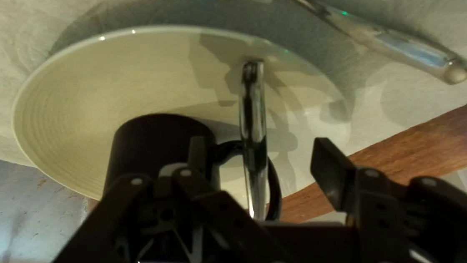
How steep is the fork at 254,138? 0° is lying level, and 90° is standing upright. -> 45 degrees
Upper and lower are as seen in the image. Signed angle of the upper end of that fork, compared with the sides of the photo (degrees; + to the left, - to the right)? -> 3
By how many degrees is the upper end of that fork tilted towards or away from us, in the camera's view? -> 13 degrees towards
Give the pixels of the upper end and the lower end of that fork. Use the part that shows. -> 250,59 and 258,220
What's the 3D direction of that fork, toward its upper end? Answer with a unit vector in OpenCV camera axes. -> x=-0.06, y=-0.98, z=-0.19
